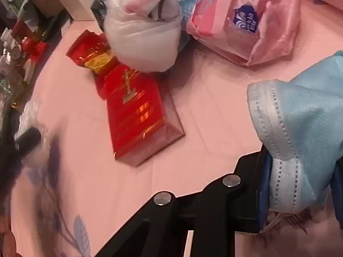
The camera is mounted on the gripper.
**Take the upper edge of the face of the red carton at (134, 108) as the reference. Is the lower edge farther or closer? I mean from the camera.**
closer

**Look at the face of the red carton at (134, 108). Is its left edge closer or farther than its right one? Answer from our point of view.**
farther

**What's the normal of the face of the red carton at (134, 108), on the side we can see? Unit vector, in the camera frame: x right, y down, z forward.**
[-0.56, -0.34, -0.76]

